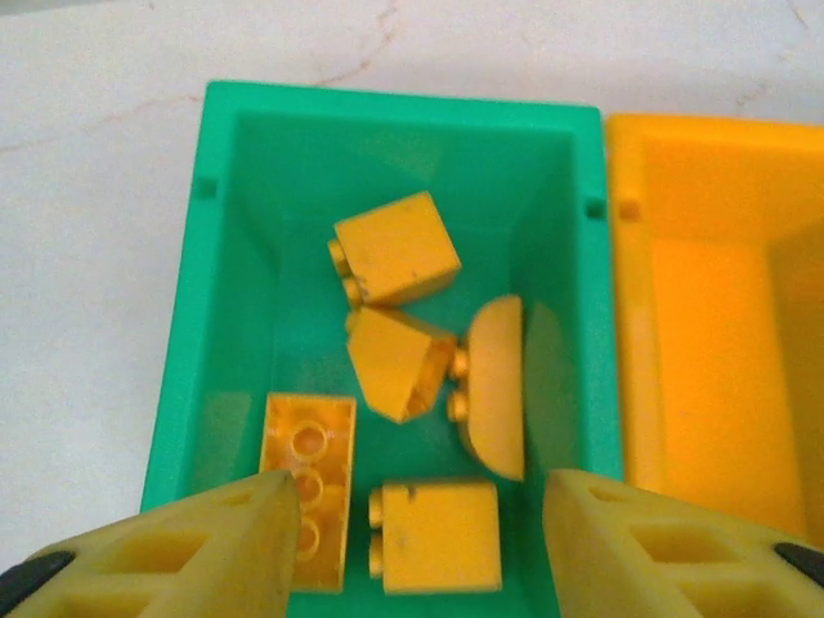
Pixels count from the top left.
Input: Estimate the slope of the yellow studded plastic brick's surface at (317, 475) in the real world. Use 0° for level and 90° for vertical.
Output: 2°.
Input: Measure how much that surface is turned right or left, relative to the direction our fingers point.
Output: Right by 8°.
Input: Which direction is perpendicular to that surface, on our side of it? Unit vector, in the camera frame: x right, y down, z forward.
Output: (0.08, -0.23, -0.97)
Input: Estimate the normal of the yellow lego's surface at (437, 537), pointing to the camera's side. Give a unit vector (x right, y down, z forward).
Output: (0.03, -0.19, -0.98)
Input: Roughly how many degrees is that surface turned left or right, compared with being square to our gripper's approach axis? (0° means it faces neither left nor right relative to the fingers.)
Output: Right by 3°.
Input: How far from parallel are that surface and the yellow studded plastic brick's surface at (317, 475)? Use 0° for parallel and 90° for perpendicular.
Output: 4°.
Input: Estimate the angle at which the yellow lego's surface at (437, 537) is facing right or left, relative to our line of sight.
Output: Right by 4°.
